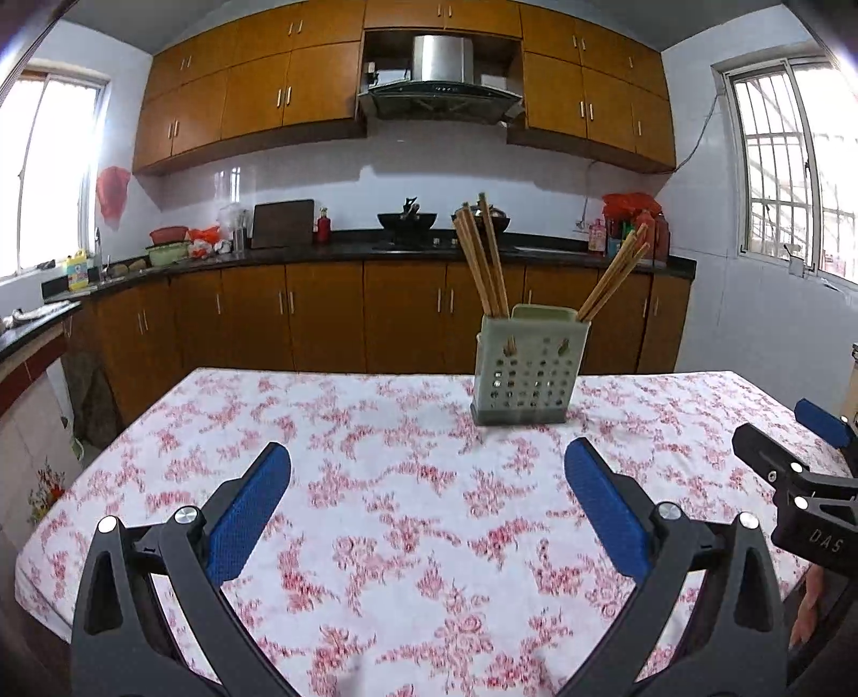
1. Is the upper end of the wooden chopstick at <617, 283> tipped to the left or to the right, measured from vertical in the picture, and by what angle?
38 degrees right
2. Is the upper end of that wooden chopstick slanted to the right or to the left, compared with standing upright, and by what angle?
30 degrees right
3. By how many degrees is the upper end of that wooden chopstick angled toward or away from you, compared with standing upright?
5 degrees toward
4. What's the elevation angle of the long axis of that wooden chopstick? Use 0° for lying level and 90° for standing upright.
60 degrees
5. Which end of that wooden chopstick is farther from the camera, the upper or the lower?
Lower
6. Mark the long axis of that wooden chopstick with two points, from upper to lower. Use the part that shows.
<648, 242> and <584, 323>
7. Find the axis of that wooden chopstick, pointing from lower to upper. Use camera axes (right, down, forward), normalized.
[0.41, -0.67, -0.62]
